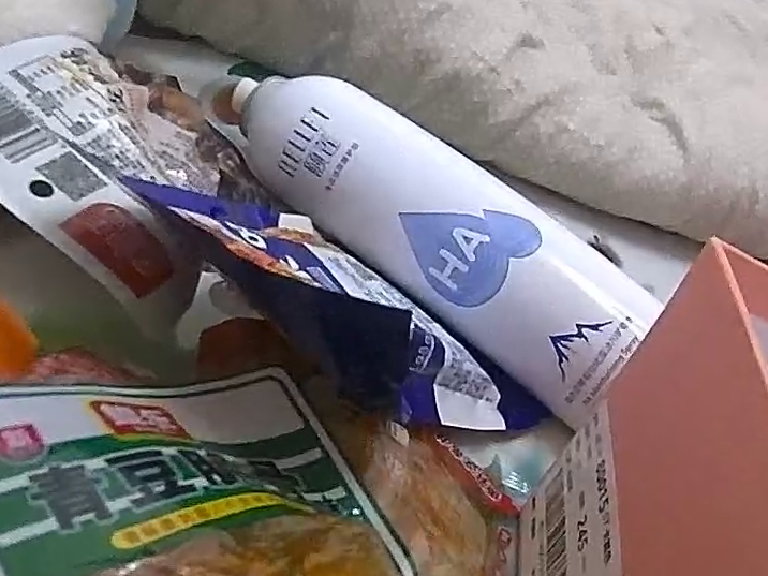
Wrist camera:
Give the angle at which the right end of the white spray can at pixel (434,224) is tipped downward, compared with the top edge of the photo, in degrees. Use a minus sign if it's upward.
38
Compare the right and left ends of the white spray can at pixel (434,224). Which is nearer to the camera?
right
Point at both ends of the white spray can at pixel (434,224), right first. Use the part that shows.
(619,377) and (237,84)
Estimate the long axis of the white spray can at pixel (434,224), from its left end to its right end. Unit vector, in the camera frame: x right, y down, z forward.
(0.74, 0.60, -0.30)
